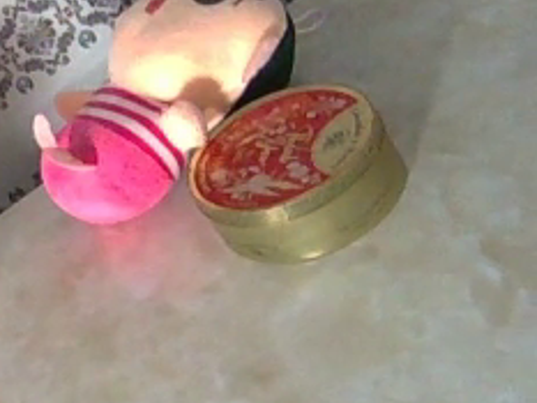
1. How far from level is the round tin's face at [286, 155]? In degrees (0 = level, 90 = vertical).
1 degree
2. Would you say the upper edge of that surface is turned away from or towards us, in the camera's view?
Away
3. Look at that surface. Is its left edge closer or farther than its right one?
Farther
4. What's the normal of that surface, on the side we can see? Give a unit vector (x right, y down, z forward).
[-0.40, -0.68, -0.62]
